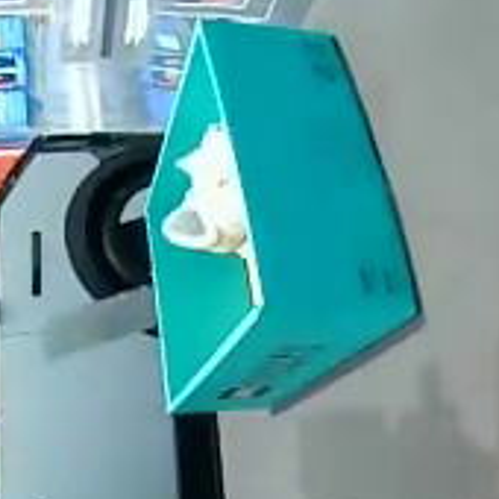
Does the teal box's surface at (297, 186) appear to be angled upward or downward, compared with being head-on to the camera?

up

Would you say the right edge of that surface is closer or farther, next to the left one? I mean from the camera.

farther

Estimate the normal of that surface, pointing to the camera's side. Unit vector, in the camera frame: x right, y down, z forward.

(0.32, -0.44, -0.84)

